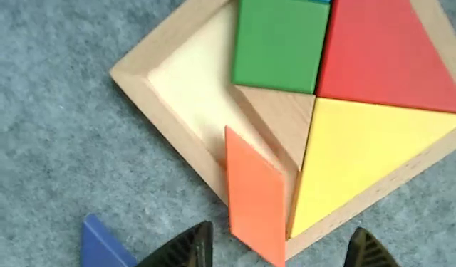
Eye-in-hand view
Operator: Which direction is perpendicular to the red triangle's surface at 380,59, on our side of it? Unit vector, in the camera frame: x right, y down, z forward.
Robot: x=-0.02, y=0.19, z=-0.98
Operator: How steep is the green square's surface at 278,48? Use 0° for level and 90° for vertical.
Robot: 1 degree.
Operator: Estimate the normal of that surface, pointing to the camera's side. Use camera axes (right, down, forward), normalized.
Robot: x=-0.02, y=0.19, z=-0.98
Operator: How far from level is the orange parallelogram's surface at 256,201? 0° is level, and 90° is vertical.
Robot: 2 degrees.
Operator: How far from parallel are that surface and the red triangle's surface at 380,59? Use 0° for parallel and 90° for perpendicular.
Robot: 3 degrees.
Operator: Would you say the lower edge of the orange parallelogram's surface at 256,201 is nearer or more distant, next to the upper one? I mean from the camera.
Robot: More distant.
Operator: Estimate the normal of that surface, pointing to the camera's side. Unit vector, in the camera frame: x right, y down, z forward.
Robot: x=0.04, y=0.19, z=-0.98
